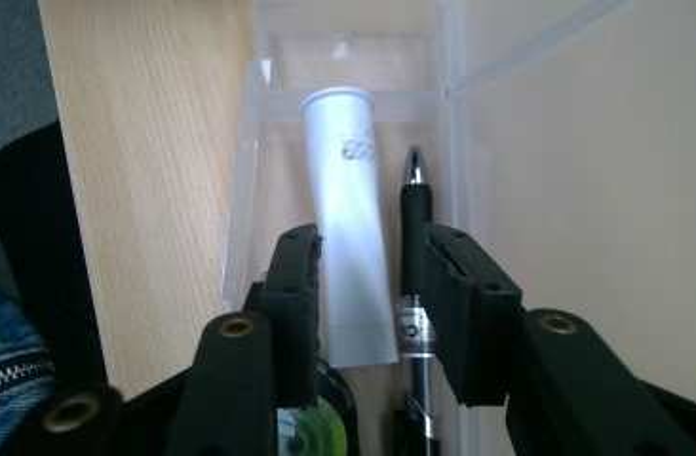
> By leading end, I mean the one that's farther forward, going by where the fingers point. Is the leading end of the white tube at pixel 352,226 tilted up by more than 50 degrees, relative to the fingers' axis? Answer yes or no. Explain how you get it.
Ends: upper 337,88; lower 368,364
Axis, lower to upper (right, down, forward): x=-0.11, y=-0.99, z=0.10
Fingers: x=-0.03, y=-0.29, z=0.95
Result: yes
